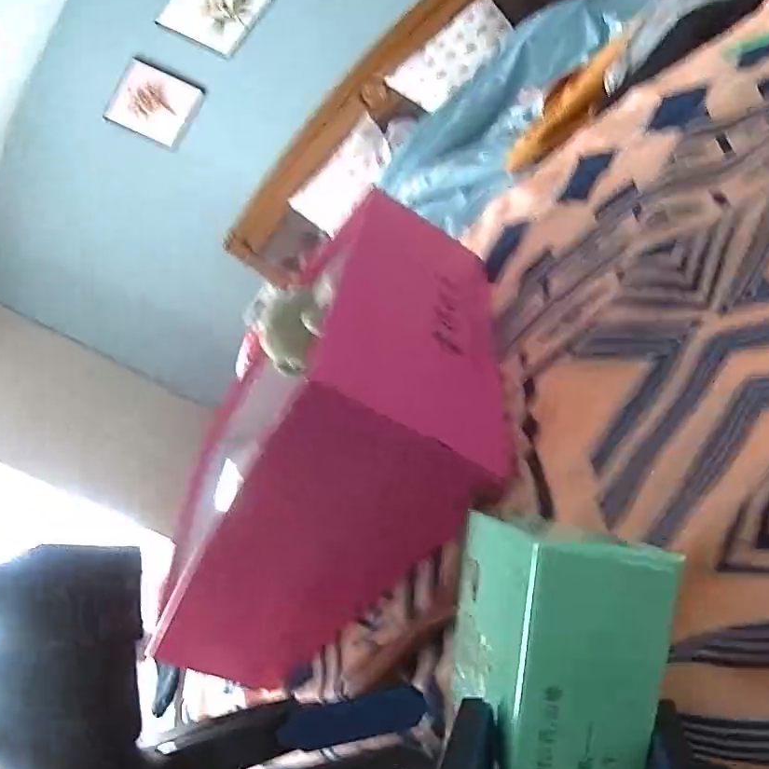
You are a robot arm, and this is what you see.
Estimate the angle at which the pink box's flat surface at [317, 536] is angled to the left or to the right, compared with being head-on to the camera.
5 degrees left.
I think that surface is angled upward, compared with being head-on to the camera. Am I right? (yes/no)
No.
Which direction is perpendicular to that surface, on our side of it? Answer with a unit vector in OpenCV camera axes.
(-0.01, 0.61, -0.79)
